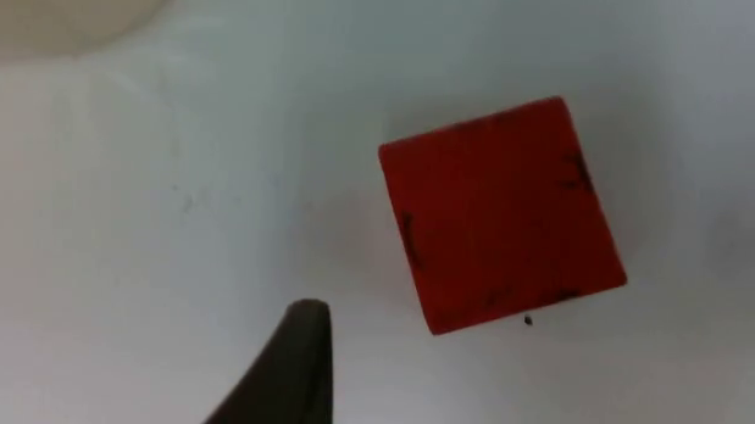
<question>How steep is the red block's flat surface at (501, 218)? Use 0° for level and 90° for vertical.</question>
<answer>2 degrees.</answer>
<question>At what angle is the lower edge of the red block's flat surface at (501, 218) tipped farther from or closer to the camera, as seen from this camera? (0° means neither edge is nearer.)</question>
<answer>5 degrees closer.</answer>
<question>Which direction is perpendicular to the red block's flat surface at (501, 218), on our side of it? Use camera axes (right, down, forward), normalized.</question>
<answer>x=-0.08, y=-0.09, z=-0.99</answer>
